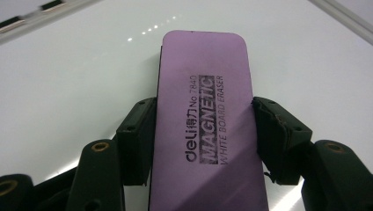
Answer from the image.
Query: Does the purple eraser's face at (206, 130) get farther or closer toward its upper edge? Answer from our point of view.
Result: farther
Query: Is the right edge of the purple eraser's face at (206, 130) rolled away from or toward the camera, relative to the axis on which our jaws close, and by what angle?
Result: 3° away from the camera
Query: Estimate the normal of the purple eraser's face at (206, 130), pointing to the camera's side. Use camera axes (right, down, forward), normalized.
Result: (0.06, -0.37, -0.93)
